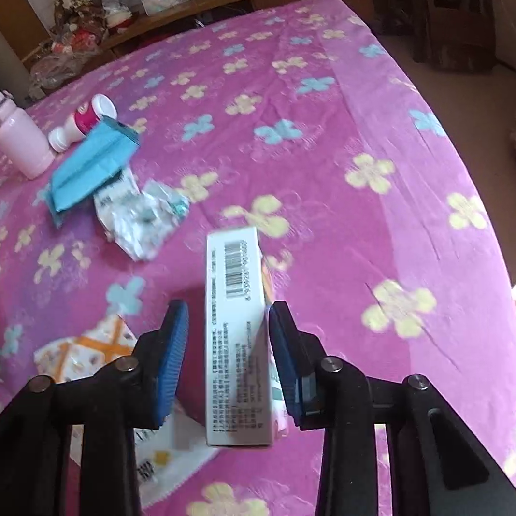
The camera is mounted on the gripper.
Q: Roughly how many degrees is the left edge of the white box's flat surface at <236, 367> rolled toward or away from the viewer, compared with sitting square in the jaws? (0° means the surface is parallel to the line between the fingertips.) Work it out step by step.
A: Normal (right, down, forward): x=-0.10, y=-0.48, z=-0.87
Line between the fingertips: x=0.99, y=0.00, z=0.11
Result: 11° away
